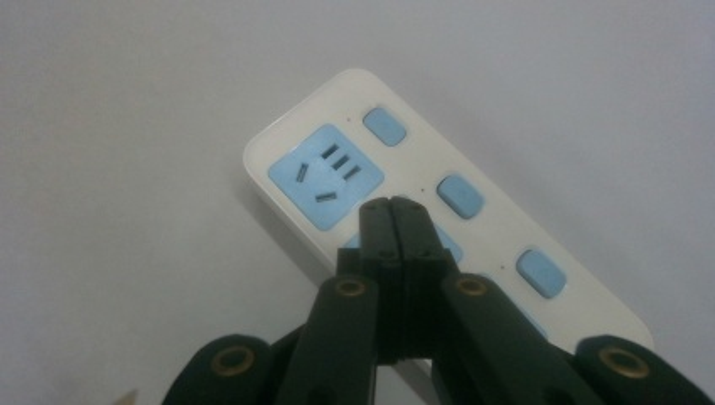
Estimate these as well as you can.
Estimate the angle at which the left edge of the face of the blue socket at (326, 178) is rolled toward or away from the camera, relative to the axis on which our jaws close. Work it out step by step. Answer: Normal (right, down, forward): (0.09, -0.32, -0.94)
Line between the fingertips: (1.00, 0.01, 0.01)
Result: 4° toward the camera
